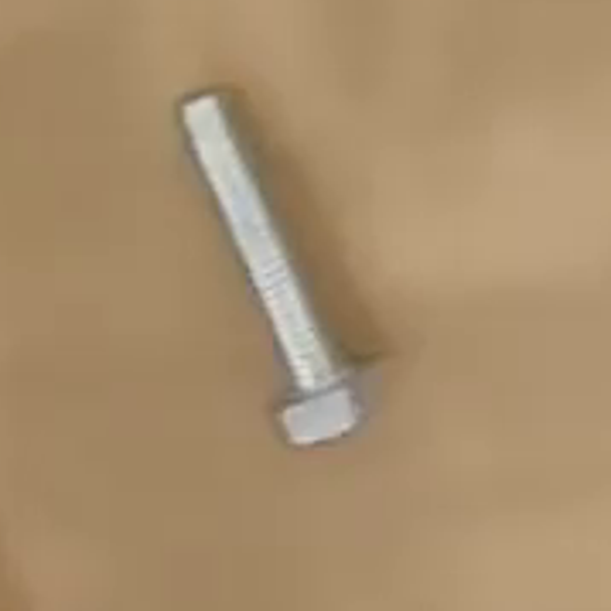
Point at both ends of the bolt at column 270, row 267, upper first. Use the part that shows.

column 196, row 93 and column 342, row 437

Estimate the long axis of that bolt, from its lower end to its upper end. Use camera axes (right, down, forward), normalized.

[-0.38, -0.92, -0.13]

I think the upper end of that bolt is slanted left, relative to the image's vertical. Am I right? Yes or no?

yes

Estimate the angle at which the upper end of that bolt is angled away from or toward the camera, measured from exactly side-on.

toward by 6°

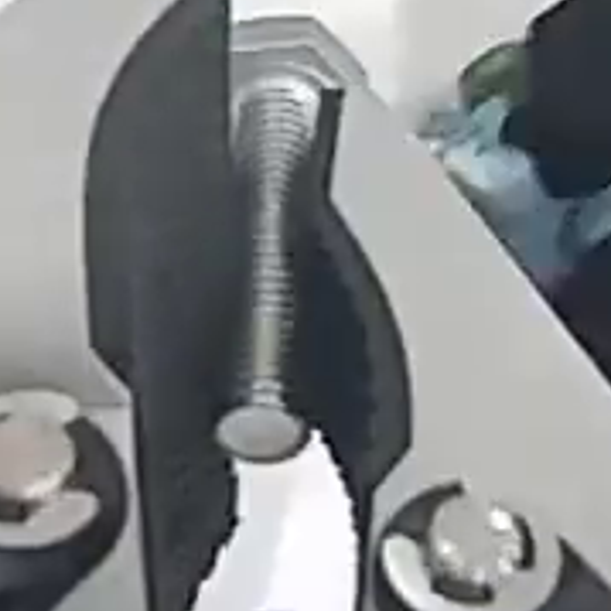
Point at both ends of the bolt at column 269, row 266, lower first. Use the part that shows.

column 262, row 463 and column 276, row 72

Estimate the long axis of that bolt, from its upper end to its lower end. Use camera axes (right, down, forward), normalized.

[-0.03, 1.00, -0.07]

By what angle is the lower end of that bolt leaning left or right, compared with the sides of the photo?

left by 2°

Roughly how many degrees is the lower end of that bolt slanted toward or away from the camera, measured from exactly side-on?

toward by 5°

